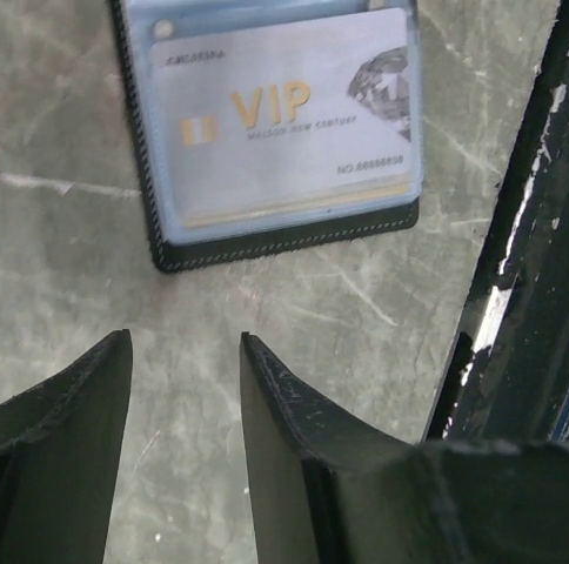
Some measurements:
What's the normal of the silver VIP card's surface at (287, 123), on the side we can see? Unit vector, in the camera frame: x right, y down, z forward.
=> x=0.30, y=0.30, z=-0.91
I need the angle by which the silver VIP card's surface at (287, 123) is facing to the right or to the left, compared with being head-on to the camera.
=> 18 deg to the right.
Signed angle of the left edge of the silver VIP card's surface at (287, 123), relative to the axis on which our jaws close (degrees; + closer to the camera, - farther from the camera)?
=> 9
